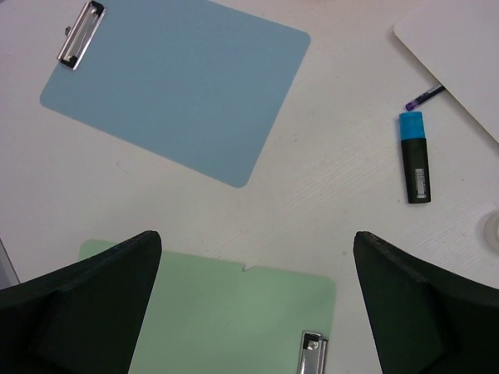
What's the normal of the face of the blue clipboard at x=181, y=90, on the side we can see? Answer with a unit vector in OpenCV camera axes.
[-0.15, -0.19, -0.97]

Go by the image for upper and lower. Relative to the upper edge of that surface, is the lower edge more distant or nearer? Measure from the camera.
Nearer

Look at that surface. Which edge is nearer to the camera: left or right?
The right edge

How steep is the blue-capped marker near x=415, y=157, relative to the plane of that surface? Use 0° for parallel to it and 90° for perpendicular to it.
2 degrees

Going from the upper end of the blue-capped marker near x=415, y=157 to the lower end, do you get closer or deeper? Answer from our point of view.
Closer

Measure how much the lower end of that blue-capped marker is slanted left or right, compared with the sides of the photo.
Right by 6 degrees

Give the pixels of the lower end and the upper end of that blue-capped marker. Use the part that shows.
x=420, y=202 and x=410, y=111

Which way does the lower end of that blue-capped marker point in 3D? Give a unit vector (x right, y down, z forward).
[0.05, 0.99, -0.17]

